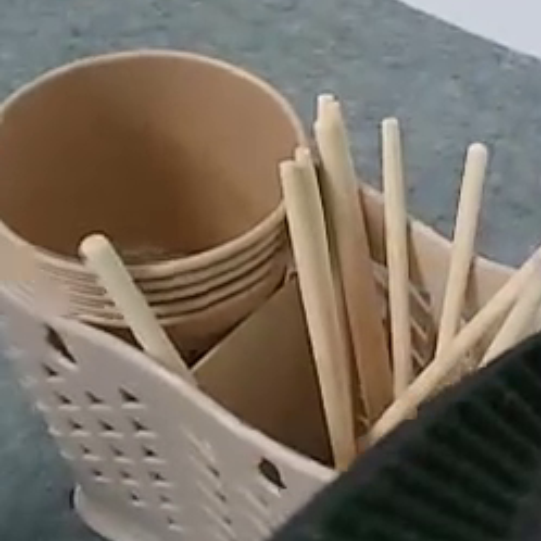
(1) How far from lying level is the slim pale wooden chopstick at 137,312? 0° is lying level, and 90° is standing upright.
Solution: 70°.
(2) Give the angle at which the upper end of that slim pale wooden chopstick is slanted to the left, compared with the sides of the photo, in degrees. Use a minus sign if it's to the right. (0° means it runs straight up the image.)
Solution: 34
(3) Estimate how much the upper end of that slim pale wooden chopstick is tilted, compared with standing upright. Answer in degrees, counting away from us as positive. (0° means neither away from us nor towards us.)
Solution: 16
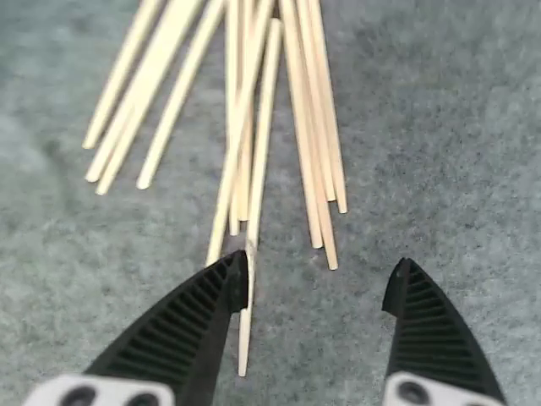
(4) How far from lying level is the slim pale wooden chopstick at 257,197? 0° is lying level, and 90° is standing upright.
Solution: 1°.
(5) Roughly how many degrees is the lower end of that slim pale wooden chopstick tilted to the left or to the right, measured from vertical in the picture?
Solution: To the left by 5°.
